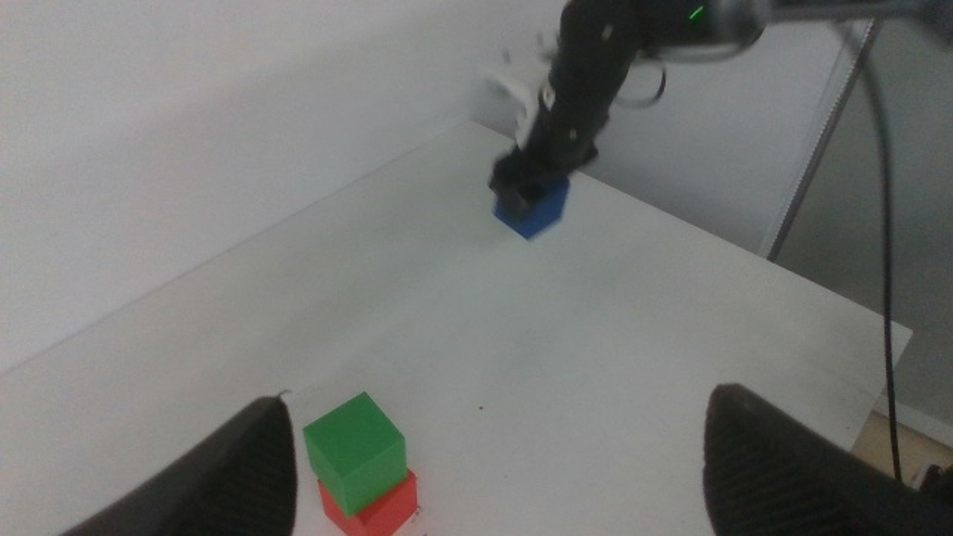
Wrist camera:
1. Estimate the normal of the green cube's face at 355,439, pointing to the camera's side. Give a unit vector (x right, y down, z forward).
x=0.06, y=-0.73, z=-0.68
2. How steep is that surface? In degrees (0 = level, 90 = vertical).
4°
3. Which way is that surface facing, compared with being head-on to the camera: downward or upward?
up
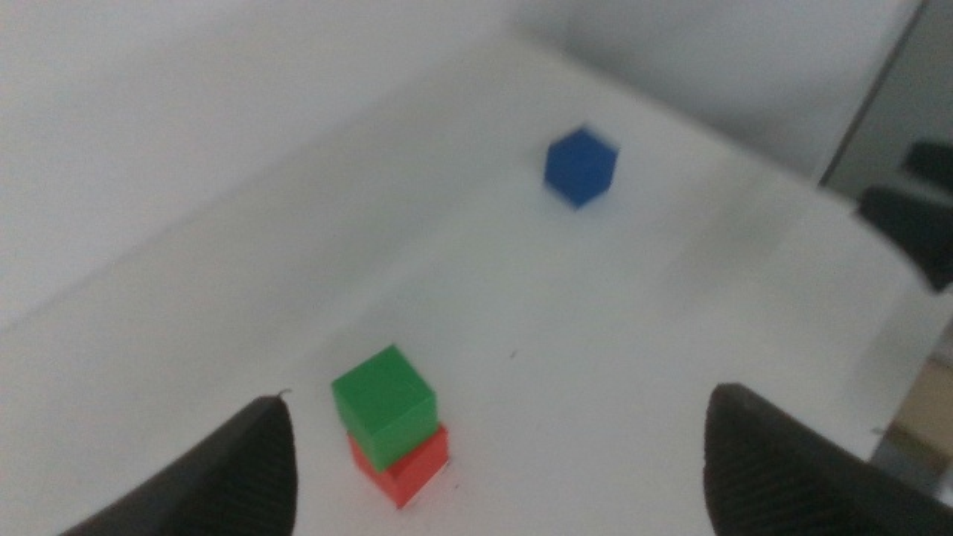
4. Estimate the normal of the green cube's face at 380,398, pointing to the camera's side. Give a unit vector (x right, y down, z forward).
x=-0.04, y=-0.60, z=-0.80
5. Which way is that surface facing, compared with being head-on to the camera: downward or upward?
up
